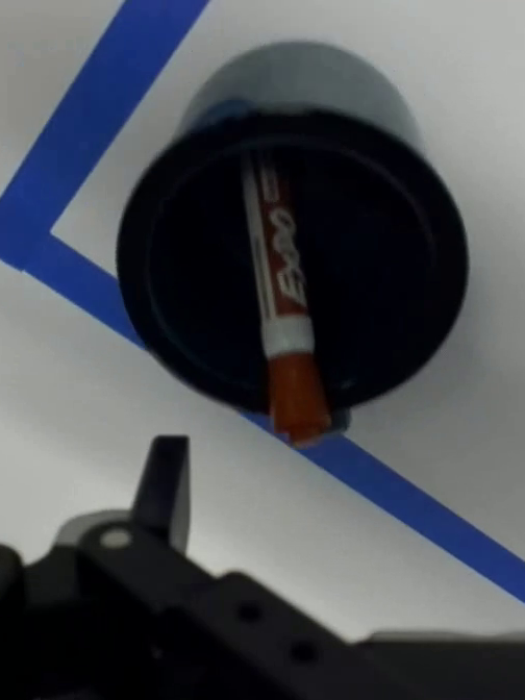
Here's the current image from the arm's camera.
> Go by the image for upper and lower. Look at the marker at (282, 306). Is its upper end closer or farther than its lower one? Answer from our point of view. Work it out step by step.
Ends: upper (260, 161); lower (303, 445)
Axis, lower to upper (right, down, forward): [-0.14, -0.97, 0.20]
Result: Farther.
